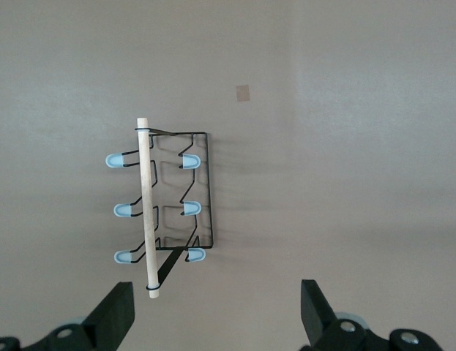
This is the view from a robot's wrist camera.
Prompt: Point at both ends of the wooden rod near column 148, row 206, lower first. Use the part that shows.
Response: column 154, row 298 and column 142, row 118

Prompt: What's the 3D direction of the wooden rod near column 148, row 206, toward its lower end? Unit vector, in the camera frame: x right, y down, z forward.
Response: x=0.06, y=1.00, z=-0.02

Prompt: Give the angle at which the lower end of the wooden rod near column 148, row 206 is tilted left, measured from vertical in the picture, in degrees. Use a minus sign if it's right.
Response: -4

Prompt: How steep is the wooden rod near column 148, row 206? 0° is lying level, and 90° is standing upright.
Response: 6 deg

